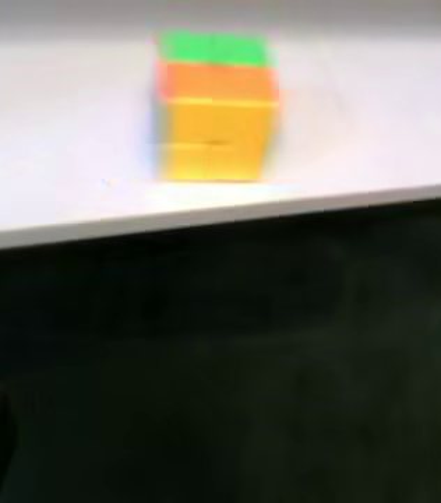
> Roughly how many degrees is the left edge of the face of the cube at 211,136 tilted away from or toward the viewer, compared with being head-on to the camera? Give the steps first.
Normal (right, down, forward): x=0.09, y=0.82, z=-0.56
Result: 6° toward the viewer.
